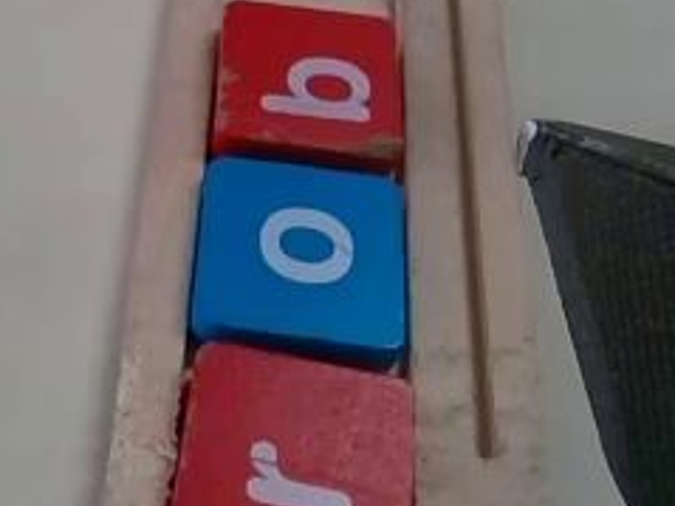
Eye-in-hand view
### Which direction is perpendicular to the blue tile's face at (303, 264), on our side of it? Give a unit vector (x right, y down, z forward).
[0.13, -0.55, -0.82]

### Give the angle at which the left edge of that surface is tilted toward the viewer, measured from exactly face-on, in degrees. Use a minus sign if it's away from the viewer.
8

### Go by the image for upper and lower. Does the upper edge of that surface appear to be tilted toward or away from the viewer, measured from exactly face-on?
Away from the viewer

